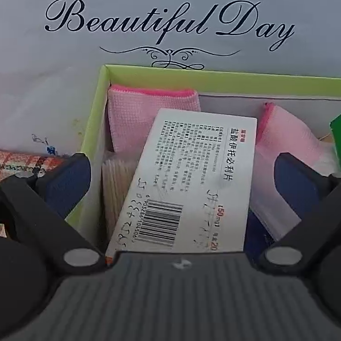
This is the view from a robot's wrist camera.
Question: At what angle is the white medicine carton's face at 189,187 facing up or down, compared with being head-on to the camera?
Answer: Up by 33 degrees.

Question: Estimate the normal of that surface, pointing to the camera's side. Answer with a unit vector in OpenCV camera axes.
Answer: (-0.08, -0.58, -0.81)

